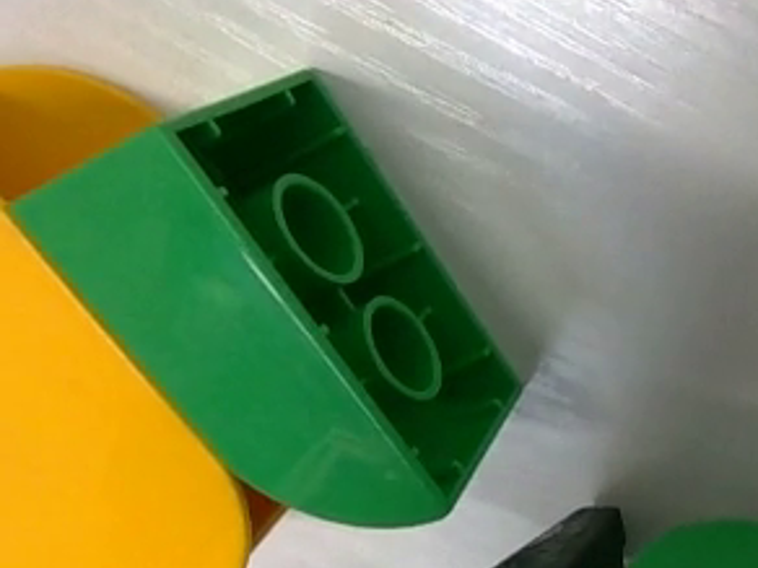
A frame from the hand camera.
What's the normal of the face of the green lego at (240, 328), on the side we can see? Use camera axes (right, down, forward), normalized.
[-0.35, 0.34, -0.87]

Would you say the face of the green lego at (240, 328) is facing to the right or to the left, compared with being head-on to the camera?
Left

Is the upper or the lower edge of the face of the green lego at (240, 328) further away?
Lower

